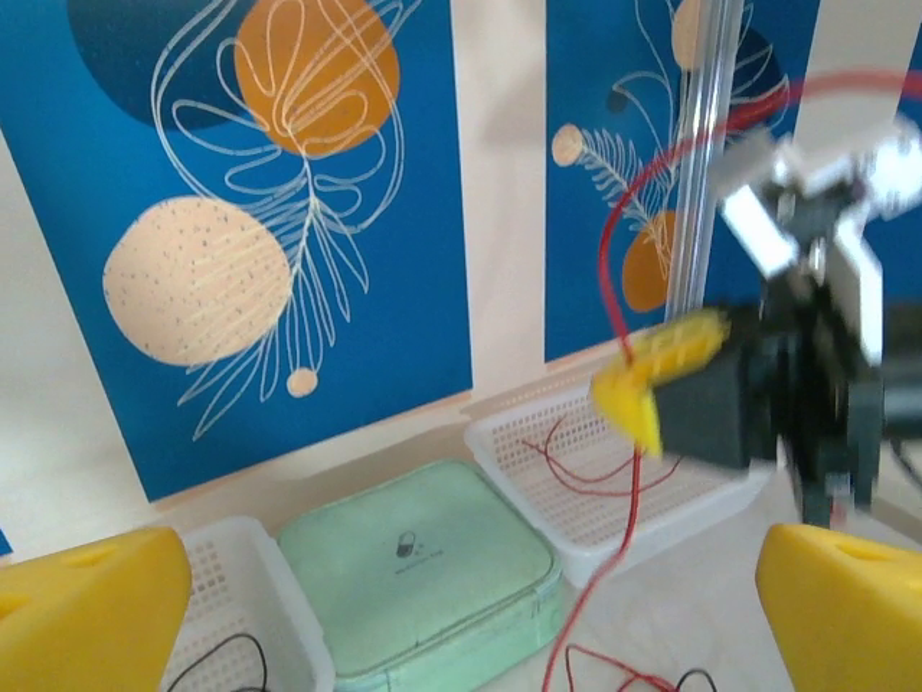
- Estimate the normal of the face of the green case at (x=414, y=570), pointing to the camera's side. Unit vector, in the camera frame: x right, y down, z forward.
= [-0.06, -0.90, -0.44]
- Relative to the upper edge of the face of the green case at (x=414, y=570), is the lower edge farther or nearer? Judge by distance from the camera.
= nearer
